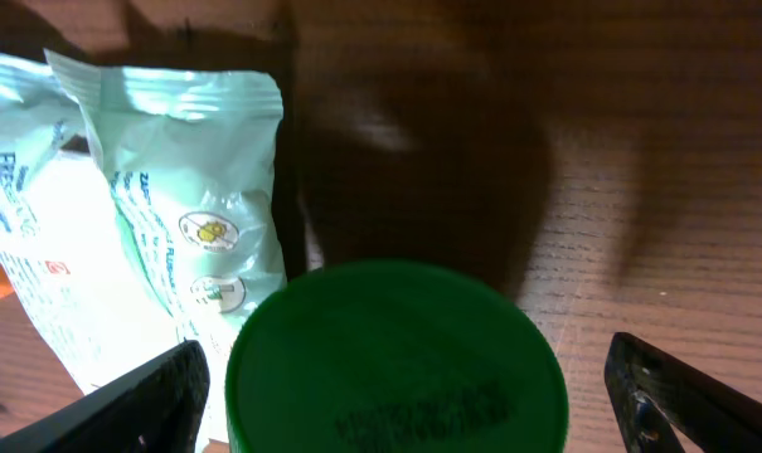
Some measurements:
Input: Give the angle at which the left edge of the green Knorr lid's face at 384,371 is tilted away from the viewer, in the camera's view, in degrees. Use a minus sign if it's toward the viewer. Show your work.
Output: Normal (right, down, forward): x=0.06, y=-0.73, z=-0.68
Result: -4
